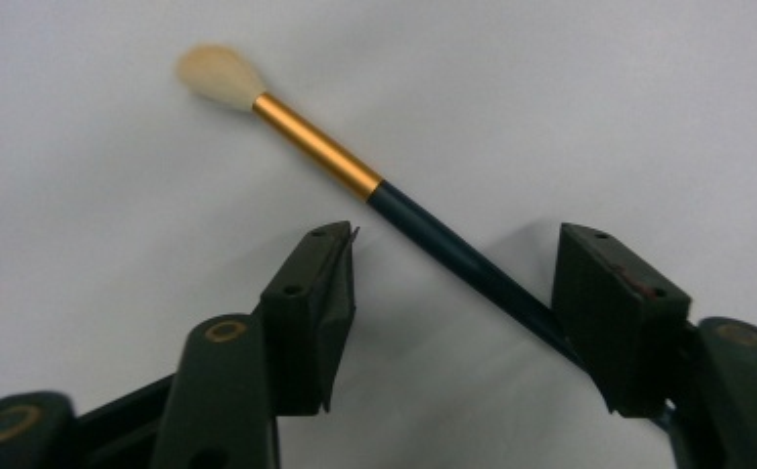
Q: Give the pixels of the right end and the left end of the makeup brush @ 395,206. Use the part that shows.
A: 584,354 and 190,46
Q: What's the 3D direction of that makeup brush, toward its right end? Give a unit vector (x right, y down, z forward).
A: x=0.79, y=0.62, z=-0.05
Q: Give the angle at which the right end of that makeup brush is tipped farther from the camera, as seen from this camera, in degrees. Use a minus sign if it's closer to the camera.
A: -5
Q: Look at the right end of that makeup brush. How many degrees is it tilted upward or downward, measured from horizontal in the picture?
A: 38 degrees down
